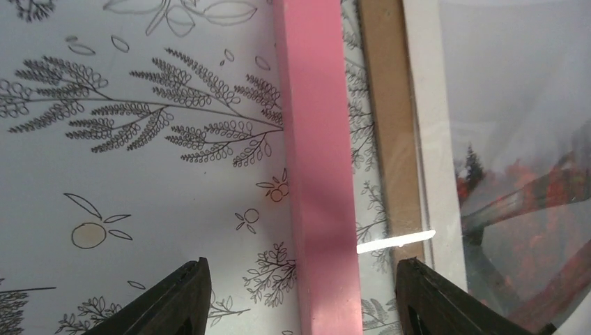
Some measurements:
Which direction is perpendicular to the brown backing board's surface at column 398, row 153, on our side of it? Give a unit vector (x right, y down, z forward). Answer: x=0.45, y=0.07, z=-0.89
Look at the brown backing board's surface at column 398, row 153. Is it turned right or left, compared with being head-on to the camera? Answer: right
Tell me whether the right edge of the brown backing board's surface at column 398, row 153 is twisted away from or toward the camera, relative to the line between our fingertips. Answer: away
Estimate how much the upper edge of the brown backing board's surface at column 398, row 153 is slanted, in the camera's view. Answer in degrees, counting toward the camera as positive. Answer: 2
